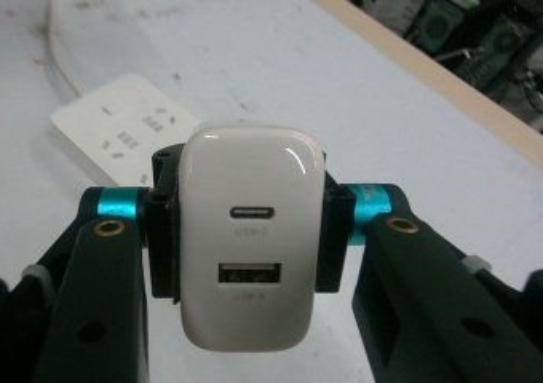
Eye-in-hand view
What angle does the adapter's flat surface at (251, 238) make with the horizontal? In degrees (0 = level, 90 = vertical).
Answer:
45 deg
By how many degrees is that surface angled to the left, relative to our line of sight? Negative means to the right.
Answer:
-7
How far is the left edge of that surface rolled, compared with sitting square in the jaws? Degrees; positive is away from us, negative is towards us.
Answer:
1
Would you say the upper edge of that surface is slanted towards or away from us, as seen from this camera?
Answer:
Towards
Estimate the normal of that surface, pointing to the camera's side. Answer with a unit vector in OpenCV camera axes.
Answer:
[0.17, 0.18, -0.97]
